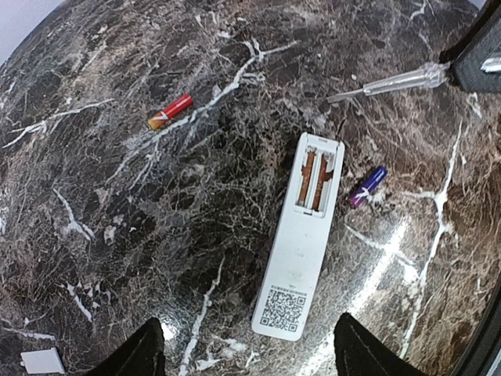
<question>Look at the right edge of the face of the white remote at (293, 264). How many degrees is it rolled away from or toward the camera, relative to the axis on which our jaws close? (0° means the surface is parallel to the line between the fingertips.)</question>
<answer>1° toward the camera.</answer>
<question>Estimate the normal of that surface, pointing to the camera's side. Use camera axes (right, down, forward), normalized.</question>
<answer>(-0.02, -0.25, -0.97)</answer>
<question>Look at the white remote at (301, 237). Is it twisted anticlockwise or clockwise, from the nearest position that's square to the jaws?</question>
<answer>Clockwise.</answer>
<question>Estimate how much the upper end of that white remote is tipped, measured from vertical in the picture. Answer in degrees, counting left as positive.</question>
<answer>-13</answer>
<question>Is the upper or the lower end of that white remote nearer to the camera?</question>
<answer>The lower end.</answer>
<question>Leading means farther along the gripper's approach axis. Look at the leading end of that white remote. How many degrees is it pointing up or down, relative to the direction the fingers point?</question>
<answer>51° up.</answer>
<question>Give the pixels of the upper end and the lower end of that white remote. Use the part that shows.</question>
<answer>(321, 136) and (274, 337)</answer>
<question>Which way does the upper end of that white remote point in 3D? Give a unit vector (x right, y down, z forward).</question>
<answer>(0.25, -0.93, 0.25)</answer>
